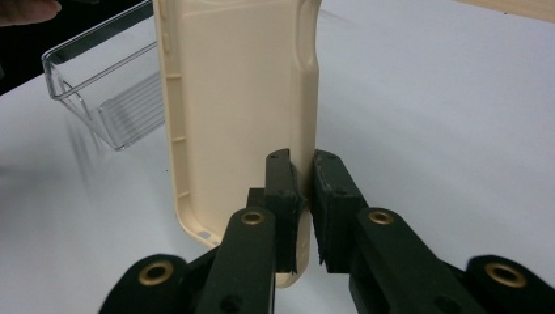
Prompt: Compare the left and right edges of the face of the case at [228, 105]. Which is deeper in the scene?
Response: the left edge

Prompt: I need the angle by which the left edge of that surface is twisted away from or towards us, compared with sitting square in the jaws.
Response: 33 deg away from us

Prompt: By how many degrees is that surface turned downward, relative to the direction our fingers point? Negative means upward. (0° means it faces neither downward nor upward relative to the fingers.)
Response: 0

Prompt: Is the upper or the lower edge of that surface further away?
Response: the lower edge

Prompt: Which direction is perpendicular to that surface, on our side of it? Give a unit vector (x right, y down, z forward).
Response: [-0.54, 0.26, -0.80]

